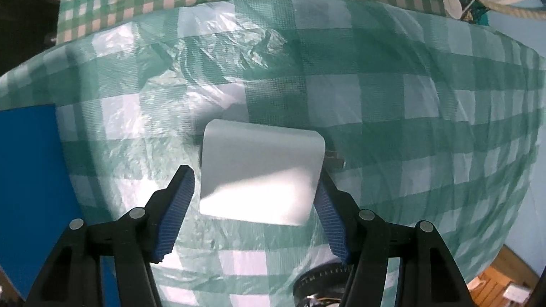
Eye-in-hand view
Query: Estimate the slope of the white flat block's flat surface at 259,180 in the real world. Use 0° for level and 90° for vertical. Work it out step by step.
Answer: Normal (right, down, forward): (0.02, 0.27, -0.96)
Up: (0.04, 0.31, -0.95)
Result: 2 deg.
